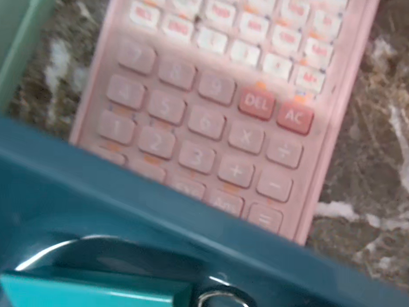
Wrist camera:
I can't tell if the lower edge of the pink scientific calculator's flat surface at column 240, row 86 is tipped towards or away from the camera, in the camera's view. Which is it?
Towards.
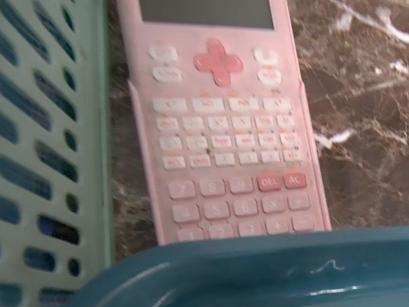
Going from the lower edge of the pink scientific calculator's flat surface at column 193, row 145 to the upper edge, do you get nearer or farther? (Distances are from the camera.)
Farther.
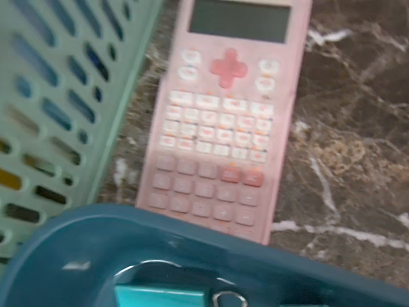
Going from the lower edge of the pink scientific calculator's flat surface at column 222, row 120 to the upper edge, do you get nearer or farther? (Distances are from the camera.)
Farther.
